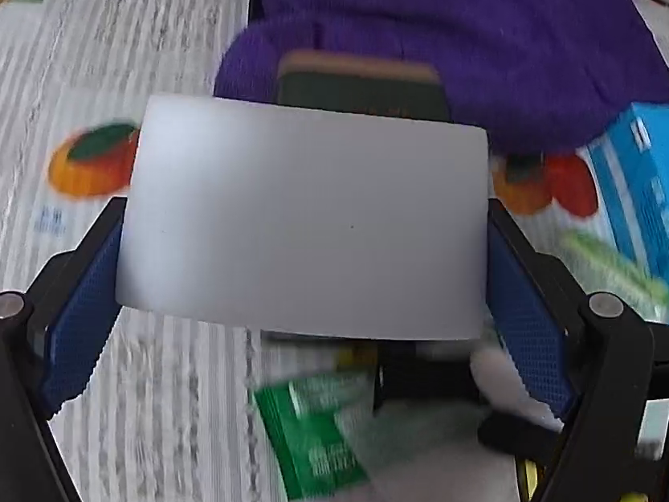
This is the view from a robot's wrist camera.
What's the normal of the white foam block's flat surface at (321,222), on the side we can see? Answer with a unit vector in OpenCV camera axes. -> x=0.13, y=-0.06, z=-0.99
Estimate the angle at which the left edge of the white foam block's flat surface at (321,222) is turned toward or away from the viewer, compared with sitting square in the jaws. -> 3° toward
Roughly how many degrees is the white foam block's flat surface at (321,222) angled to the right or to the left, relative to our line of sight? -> 6° right
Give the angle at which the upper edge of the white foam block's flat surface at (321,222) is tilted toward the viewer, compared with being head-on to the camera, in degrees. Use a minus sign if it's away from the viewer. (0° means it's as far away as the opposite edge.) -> -7
